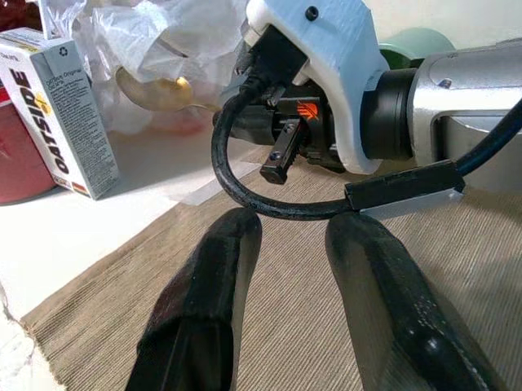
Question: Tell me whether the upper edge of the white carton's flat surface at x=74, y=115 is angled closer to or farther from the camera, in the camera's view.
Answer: Closer

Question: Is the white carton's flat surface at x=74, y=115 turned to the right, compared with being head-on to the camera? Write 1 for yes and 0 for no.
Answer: 1

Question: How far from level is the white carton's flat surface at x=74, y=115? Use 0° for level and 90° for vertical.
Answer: 81°

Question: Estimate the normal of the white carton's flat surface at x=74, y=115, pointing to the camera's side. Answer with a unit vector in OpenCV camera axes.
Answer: [0.86, 0.36, -0.36]

